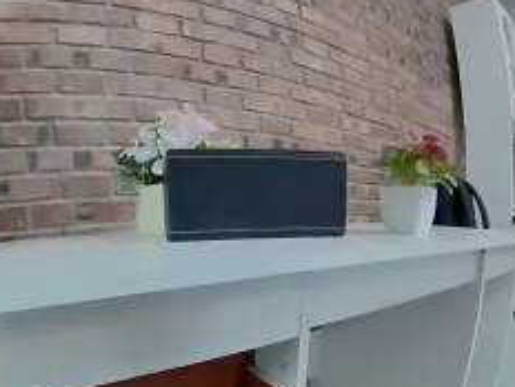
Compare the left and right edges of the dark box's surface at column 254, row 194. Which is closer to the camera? Left
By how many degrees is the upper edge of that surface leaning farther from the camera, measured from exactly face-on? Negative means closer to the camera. -1
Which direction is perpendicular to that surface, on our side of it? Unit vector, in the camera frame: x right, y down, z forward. (0.28, 0.01, -0.96)
